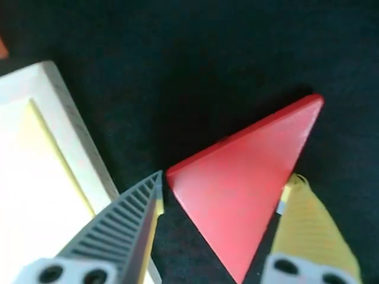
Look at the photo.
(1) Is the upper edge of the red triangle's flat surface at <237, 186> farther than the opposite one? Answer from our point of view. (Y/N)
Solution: N
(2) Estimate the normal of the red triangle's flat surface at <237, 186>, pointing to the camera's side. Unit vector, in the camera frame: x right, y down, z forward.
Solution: (-0.07, 0.41, -0.91)
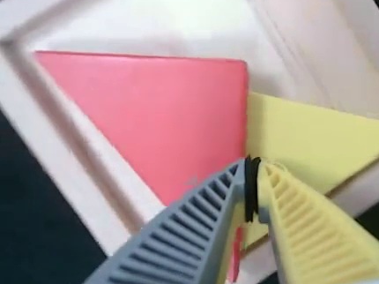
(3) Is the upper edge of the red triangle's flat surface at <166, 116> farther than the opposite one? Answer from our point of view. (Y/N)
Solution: N
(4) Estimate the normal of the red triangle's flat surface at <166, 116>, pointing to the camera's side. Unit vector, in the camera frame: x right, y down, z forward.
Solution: (-0.22, 0.20, -0.96)
